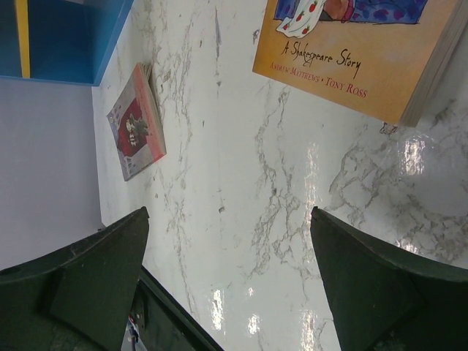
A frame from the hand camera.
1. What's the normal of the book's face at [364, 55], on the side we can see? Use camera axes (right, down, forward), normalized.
[-0.88, -0.02, -0.47]
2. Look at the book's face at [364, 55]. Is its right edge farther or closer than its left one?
Closer.
